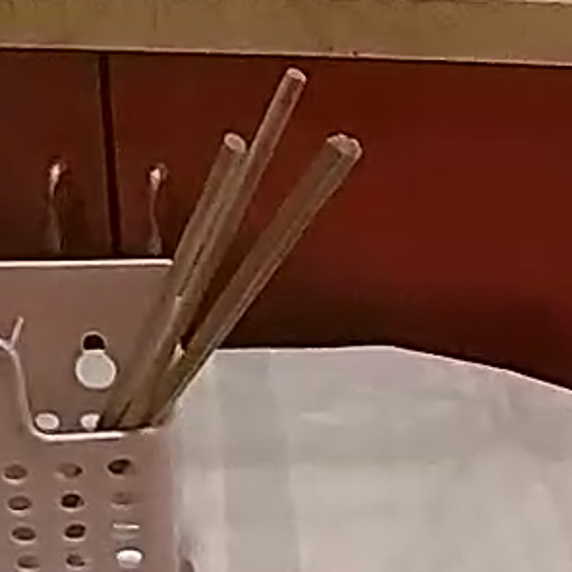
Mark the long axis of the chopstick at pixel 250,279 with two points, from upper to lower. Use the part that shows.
352,137 and 146,420
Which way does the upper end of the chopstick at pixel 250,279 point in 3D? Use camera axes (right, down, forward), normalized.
[0.50, -0.66, -0.57]
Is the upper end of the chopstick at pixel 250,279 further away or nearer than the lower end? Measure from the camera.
Nearer.
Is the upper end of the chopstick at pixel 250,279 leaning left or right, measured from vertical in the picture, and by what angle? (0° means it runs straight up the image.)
36 degrees right.
